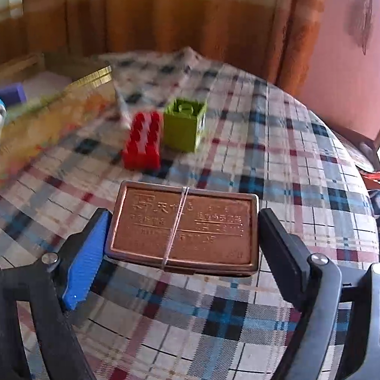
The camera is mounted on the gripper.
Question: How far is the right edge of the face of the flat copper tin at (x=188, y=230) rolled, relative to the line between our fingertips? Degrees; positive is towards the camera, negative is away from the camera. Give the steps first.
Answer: Normal (right, down, forward): [0.01, -0.46, -0.89]
Line between the fingertips: [1.00, 0.00, 0.03]
Result: 1

